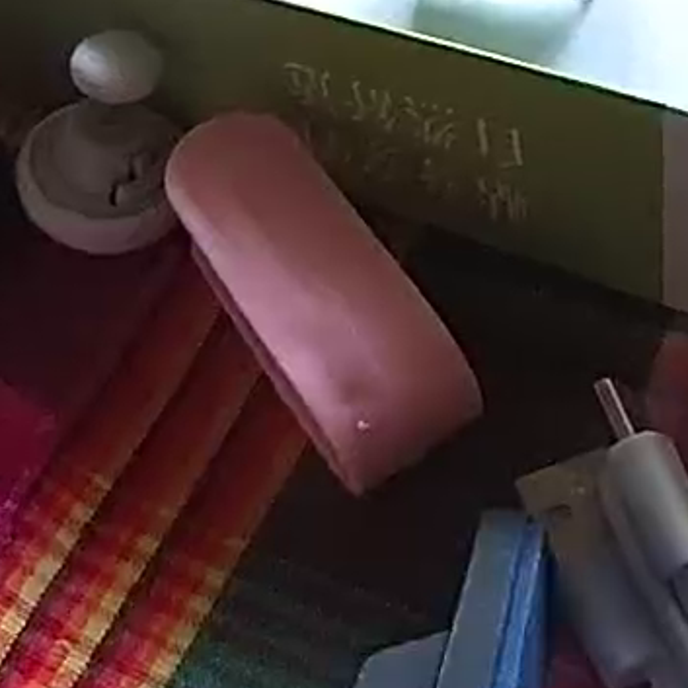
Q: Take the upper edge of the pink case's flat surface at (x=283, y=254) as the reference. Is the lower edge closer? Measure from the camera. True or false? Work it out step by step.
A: Normal (right, down, forward): [-0.13, -0.49, -0.86]
Result: True
